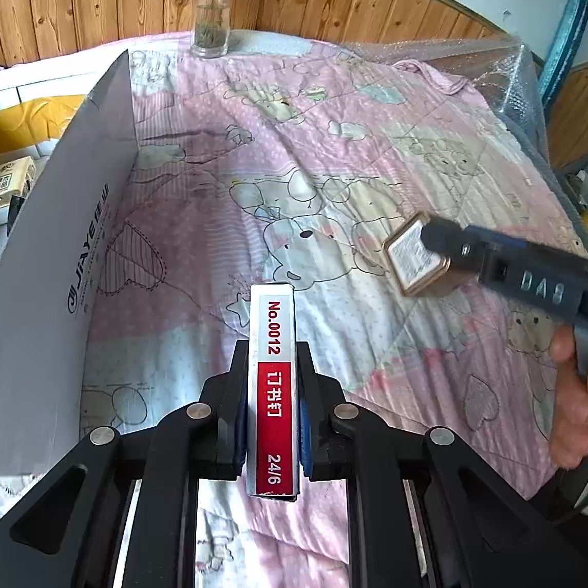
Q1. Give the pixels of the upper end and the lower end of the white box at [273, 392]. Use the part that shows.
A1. [271, 284] and [274, 498]

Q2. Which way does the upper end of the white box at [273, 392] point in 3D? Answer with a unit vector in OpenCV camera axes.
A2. x=-0.04, y=-0.91, z=0.42

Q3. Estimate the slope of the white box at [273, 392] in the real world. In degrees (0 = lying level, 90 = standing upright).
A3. 1 degree

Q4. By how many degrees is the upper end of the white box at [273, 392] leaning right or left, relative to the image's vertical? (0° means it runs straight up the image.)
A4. left by 1 degree

